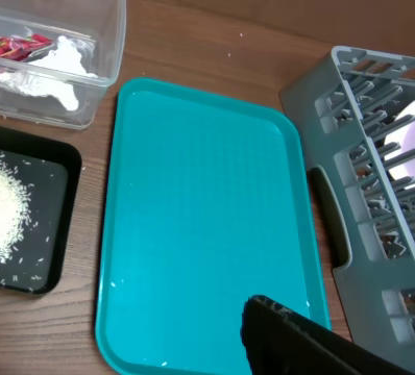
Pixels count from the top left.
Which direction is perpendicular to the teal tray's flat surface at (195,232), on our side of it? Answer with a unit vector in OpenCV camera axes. [0.50, -0.38, -0.78]
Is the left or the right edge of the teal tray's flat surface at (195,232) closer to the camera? Left
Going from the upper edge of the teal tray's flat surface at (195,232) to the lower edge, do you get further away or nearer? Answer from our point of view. Nearer
